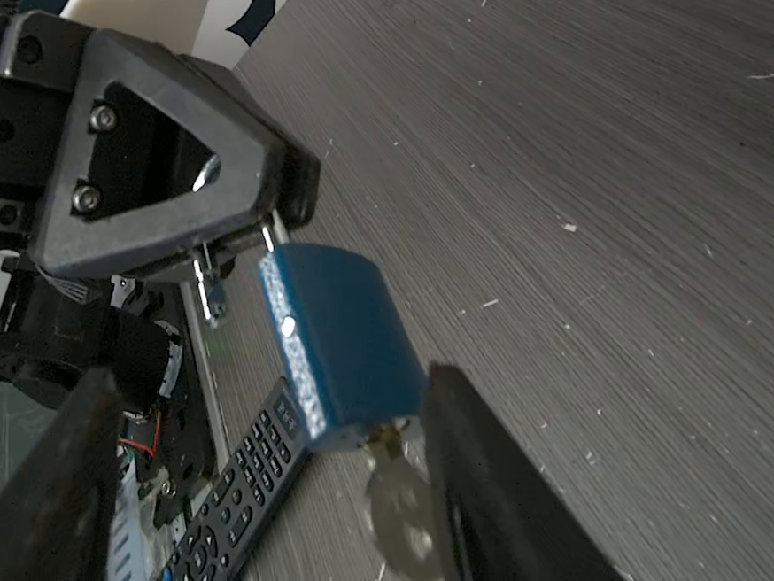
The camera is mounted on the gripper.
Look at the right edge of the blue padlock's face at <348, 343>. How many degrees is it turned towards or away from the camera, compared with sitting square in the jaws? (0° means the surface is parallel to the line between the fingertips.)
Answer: 21° away from the camera
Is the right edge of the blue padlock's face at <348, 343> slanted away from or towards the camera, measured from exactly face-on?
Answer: away from the camera
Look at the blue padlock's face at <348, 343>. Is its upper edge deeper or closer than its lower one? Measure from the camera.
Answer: deeper
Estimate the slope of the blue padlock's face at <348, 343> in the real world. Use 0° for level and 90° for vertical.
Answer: 66°
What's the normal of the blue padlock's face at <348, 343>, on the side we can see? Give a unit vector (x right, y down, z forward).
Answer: [0.49, -0.48, -0.73]
